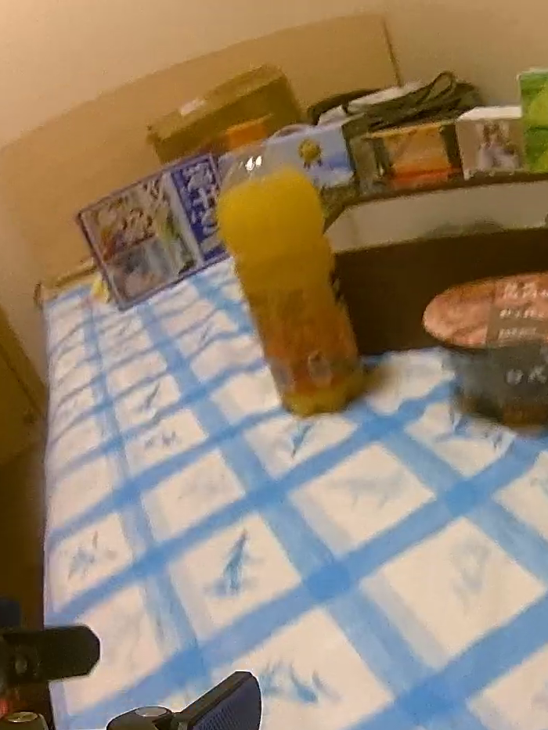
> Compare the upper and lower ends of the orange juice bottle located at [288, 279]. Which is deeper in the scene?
Lower
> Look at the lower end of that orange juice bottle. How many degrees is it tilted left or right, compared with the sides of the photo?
Right by 16°
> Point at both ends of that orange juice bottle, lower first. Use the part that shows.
[329, 412] and [251, 146]
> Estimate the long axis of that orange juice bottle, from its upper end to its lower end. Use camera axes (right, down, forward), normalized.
[0.31, 0.88, 0.35]
